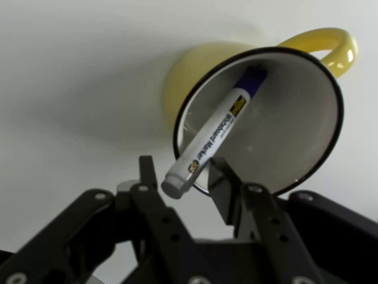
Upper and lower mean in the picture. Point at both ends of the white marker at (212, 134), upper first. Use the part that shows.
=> (261, 67) and (166, 194)
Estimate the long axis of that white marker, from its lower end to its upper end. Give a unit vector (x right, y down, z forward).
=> (0.50, -0.64, 0.58)
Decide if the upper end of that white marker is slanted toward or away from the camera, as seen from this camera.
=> away
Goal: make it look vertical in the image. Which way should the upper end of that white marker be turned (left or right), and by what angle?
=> turn it 37 deg left
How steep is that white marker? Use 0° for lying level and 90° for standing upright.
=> 42 deg
